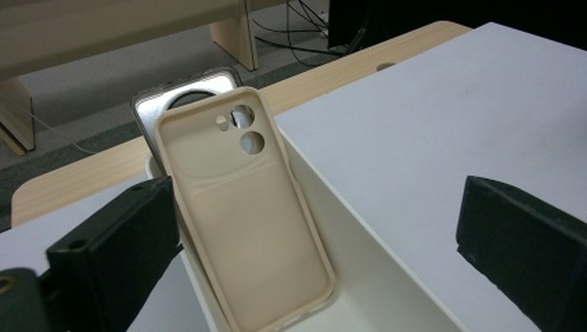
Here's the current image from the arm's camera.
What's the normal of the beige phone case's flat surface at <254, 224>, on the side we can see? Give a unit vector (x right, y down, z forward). x=0.20, y=-0.10, z=-0.97
